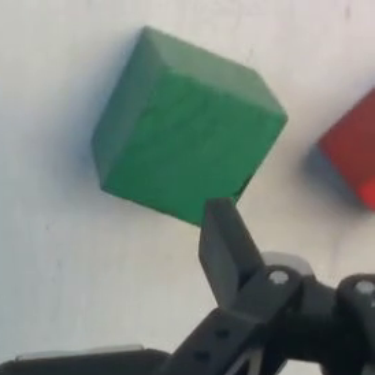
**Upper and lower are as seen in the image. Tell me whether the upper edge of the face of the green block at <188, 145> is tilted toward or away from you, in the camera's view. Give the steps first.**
Normal (right, down, forward): (0.13, 0.41, -0.90)
Result: toward

